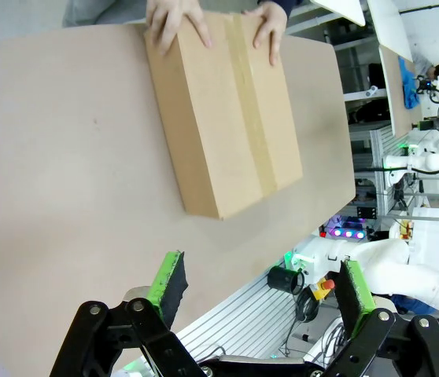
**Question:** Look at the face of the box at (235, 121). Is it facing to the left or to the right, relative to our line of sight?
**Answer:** right

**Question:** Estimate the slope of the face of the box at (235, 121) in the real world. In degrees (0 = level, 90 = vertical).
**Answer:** 2°

